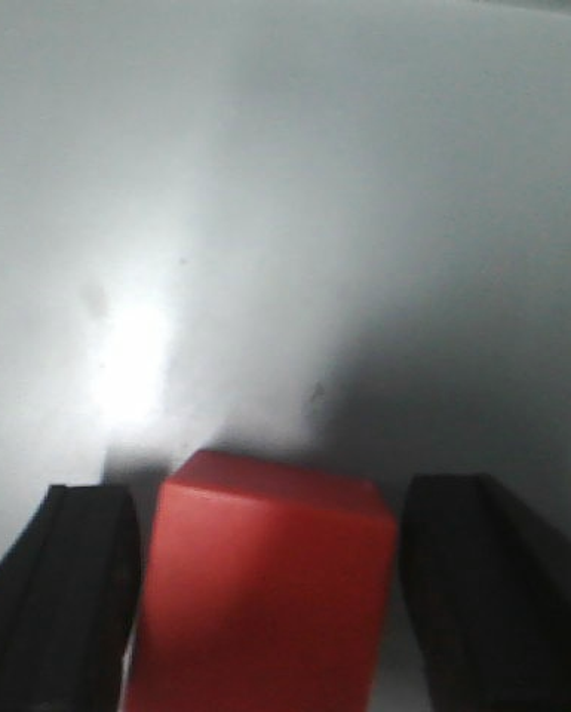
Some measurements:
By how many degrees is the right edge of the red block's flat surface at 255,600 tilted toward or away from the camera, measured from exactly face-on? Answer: 0 degrees
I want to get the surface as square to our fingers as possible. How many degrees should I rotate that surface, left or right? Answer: turn it 1 degree right
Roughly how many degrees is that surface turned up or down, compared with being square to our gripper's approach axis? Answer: 25 degrees up
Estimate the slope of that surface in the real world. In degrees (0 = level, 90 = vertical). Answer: 6 degrees
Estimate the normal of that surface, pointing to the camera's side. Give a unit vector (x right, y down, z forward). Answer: [0.04, -0.04, -1.00]
